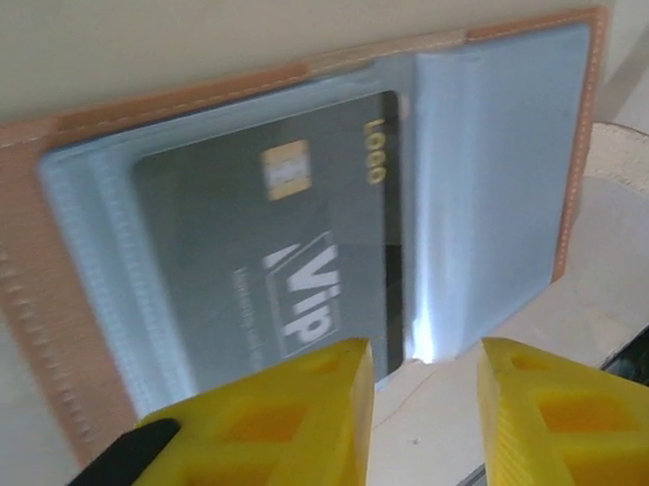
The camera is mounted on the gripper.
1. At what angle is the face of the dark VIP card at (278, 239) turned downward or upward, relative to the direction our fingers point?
0°
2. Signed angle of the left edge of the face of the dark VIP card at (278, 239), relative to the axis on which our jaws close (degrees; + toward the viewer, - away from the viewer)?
39
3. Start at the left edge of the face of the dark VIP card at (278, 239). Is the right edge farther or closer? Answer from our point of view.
farther
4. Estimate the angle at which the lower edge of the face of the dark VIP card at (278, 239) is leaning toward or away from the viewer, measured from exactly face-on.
away from the viewer by 27°
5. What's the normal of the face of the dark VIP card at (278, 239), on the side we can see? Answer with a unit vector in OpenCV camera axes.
x=0.49, y=0.42, z=-0.76
